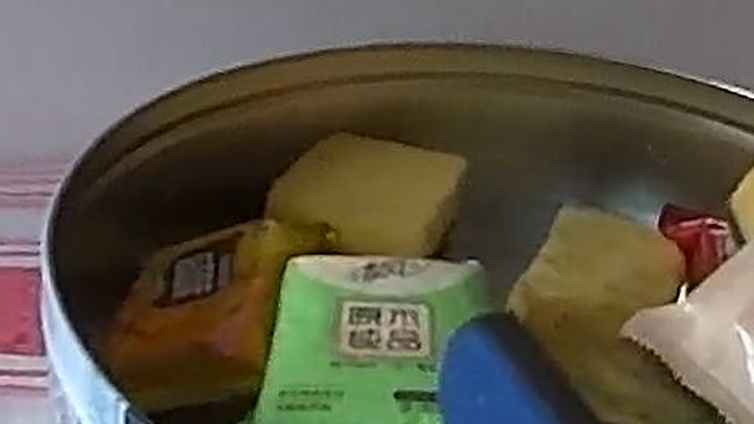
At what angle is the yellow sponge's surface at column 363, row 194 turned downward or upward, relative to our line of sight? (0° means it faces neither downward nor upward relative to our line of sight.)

Up by 44 degrees

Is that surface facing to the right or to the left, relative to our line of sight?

Right

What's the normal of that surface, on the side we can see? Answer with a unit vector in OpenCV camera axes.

(0.24, -0.66, -0.71)

